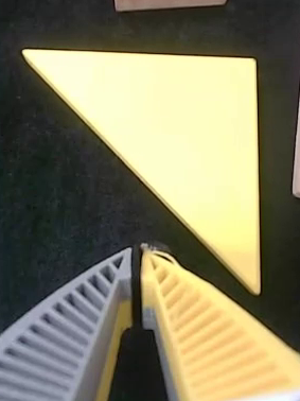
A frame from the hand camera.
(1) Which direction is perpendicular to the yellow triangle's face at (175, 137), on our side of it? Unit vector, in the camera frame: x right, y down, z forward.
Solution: [-0.02, -0.08, -1.00]
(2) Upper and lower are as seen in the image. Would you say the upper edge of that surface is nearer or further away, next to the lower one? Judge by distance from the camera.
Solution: Further away
